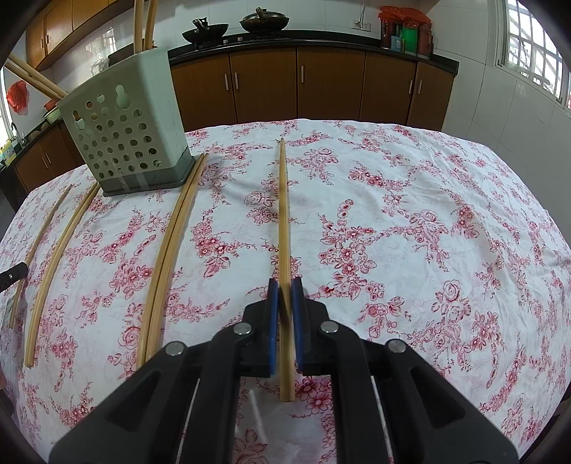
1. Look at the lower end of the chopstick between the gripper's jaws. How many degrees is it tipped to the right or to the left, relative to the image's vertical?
1° to the right
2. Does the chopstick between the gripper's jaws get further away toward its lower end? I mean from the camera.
no
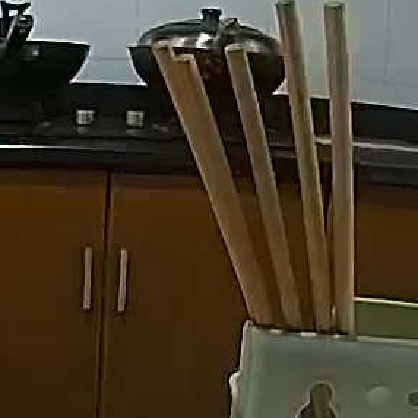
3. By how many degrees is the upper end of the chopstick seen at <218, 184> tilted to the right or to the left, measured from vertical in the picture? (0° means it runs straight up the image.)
19° to the left
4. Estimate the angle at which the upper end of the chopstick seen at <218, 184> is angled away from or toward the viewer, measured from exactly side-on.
30° toward the viewer
